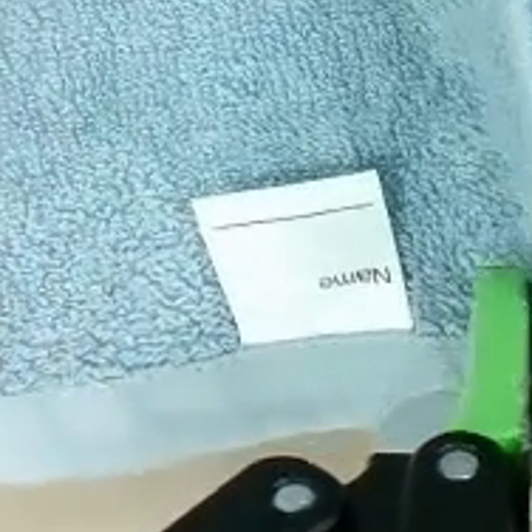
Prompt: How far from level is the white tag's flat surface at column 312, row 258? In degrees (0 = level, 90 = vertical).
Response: 1 degree.

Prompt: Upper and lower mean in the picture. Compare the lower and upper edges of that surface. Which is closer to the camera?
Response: Upper.

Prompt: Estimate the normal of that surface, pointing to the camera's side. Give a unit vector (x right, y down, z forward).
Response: x=-0.10, y=0.46, z=-0.88

